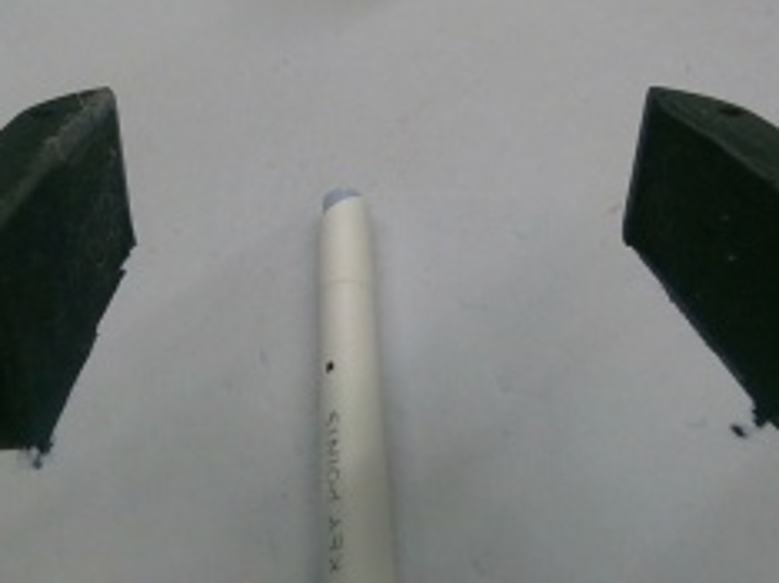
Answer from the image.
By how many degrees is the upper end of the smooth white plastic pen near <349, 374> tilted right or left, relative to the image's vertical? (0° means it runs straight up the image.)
left by 3 degrees
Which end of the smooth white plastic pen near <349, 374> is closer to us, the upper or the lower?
the lower end
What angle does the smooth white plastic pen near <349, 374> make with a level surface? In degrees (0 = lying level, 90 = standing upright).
1 degree
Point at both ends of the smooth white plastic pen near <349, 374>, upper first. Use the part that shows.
<341, 191> and <359, 582>
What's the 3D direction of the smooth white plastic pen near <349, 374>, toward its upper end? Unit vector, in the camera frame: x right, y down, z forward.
x=-0.07, y=-0.83, z=0.56
